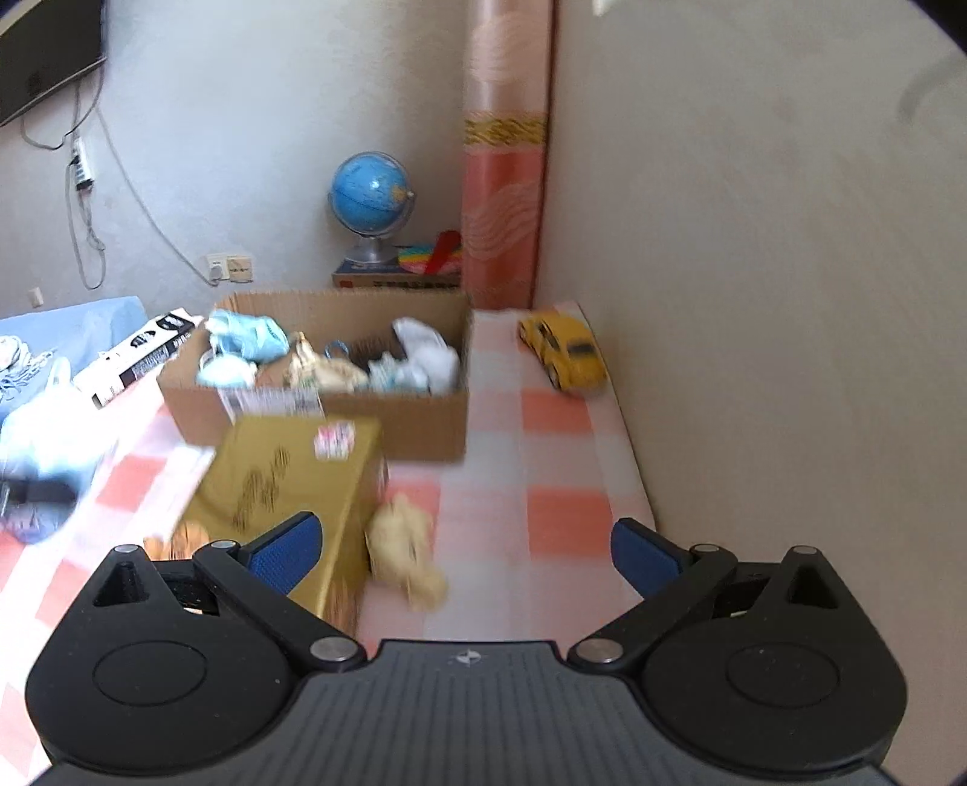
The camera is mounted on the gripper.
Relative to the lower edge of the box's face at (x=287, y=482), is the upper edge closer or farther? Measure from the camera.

farther

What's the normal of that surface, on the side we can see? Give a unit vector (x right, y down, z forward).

[0.06, -0.79, -0.61]

